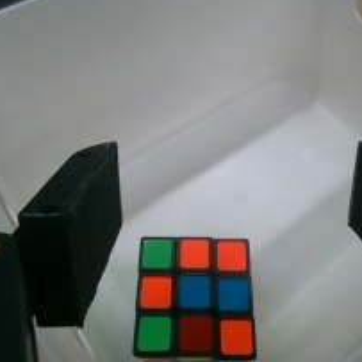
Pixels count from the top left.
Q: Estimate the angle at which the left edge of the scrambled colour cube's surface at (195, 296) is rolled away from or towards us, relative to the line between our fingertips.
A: 1 deg towards
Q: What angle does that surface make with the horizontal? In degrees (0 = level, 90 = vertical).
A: 2 deg
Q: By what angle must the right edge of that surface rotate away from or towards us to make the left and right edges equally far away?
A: 0 deg
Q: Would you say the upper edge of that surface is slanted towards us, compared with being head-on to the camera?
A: No
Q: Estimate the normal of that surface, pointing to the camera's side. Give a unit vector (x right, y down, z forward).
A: (-0.03, -0.45, -0.89)
